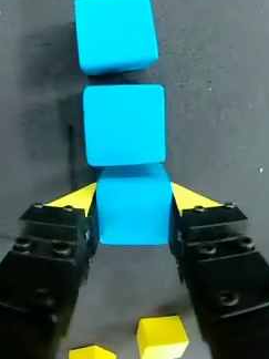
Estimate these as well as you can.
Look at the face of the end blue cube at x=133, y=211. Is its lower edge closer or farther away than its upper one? Farther away
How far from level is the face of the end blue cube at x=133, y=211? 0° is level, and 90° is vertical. 6°
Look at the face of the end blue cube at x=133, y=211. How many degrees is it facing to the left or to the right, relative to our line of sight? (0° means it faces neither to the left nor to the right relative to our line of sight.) Right by 2°
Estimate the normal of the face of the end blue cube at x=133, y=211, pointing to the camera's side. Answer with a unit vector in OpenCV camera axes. x=0.03, y=0.26, z=-0.96
